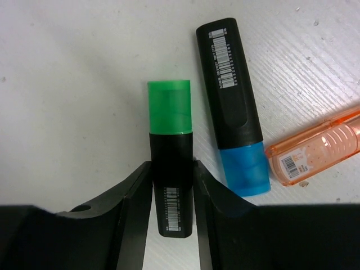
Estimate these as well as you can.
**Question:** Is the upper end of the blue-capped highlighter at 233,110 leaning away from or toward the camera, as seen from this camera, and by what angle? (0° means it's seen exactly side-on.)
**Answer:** 0 degrees

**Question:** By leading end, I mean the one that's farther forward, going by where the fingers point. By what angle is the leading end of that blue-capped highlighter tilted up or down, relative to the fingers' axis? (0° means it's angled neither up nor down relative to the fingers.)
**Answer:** 44 degrees up

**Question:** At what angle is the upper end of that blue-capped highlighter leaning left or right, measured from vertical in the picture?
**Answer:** 12 degrees left

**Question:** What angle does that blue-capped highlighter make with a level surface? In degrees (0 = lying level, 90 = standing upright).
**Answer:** 5 degrees

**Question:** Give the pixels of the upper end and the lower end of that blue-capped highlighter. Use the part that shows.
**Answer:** 214,21 and 251,195

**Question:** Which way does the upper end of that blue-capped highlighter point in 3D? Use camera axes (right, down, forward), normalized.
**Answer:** (-0.23, -0.97, -0.05)

